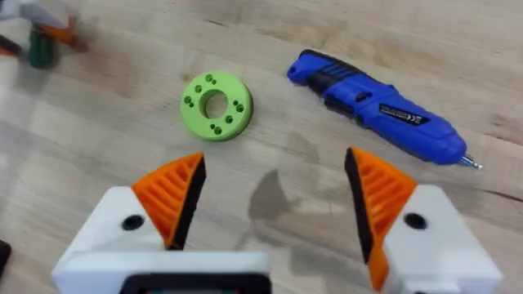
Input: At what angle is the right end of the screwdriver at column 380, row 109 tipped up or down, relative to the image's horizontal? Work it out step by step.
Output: Ends: right column 479, row 170; left column 295, row 57
Result: down by 31 degrees
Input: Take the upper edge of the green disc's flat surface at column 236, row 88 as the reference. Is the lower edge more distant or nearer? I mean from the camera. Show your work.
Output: Normal (right, down, forward): [-0.17, -0.13, -0.98]
Result: nearer
